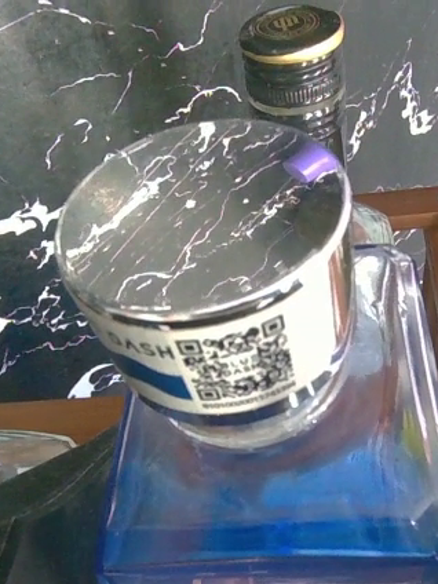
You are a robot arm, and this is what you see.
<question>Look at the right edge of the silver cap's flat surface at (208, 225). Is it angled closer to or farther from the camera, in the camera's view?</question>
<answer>Closer.</answer>
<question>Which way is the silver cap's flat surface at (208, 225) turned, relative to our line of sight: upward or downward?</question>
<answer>Up.</answer>
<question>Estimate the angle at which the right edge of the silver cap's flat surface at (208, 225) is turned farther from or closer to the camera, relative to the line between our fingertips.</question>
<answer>4 deg closer.</answer>
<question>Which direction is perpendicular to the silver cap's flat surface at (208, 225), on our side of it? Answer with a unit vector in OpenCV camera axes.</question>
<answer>x=-0.17, y=-0.61, z=-0.77</answer>
